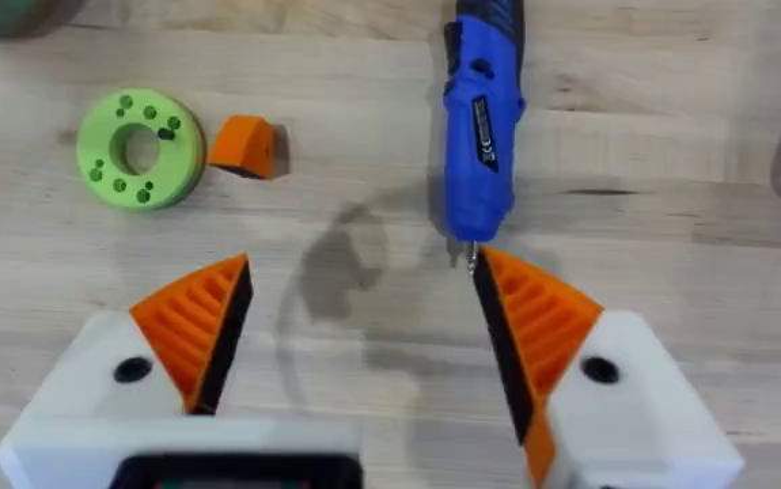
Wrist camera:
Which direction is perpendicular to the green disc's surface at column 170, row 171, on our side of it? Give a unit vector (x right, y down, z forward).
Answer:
x=0.02, y=0.04, z=-1.00
